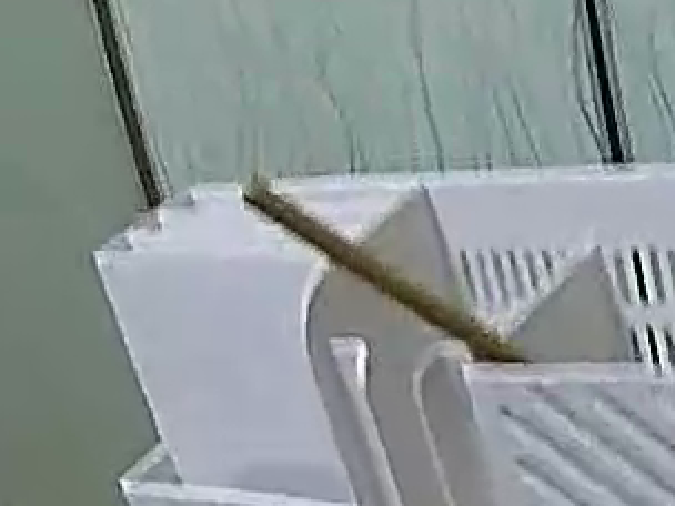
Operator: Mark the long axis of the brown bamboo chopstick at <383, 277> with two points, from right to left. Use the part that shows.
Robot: <525, 366> and <242, 188>
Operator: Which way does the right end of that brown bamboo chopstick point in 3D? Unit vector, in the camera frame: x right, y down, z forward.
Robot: [0.80, 0.50, 0.32]
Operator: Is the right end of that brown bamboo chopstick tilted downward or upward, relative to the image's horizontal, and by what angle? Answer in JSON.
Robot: {"direction": "down", "degrees": 32}
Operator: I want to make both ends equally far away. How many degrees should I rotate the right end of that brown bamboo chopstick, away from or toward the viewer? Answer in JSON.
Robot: {"turn": "toward", "degrees": 21}
